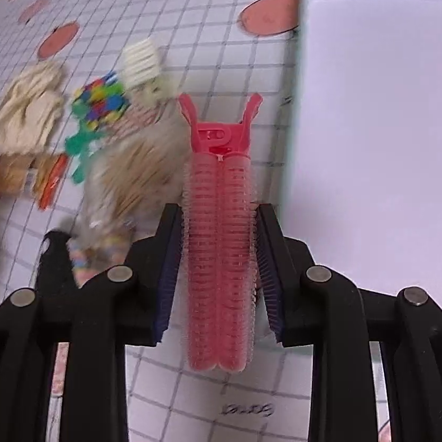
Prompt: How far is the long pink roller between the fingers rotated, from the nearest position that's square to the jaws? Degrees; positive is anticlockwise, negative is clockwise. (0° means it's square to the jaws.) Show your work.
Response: Ends: upper x=221, y=94; lower x=218, y=371
Axis, lower to upper (right, down, forward): [0.01, -1.00, -0.02]
Fingers: [-0.02, -0.52, 0.86]
Result: -1

